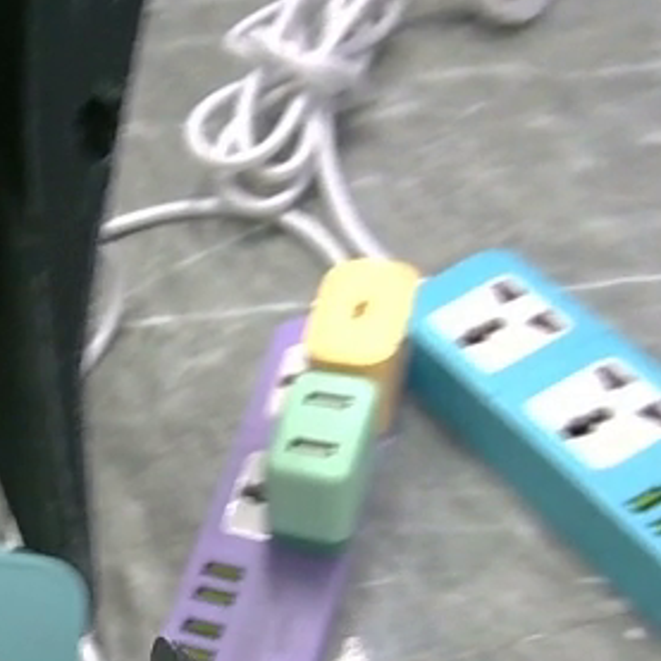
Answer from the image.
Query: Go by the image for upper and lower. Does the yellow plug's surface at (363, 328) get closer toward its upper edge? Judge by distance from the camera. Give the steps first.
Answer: Normal (right, down, forward): [-0.03, -0.68, -0.74]
Result: No
